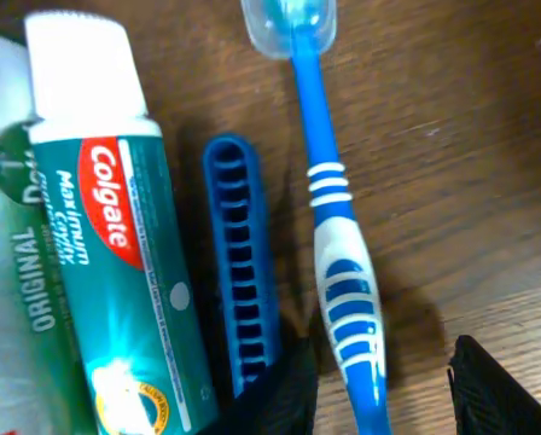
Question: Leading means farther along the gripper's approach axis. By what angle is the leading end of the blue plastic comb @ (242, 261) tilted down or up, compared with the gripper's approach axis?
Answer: 70 degrees up.

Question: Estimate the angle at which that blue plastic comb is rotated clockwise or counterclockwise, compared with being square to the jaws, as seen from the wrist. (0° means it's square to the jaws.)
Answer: 7 degrees counterclockwise.

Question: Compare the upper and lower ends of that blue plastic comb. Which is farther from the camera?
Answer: The lower end.

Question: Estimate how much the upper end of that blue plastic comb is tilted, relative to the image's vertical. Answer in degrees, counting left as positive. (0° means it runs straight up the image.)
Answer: 8

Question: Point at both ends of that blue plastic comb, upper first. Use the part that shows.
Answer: (224, 135) and (261, 390)

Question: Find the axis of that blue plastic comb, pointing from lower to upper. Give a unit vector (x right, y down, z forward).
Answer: [-0.13, -0.99, -0.07]

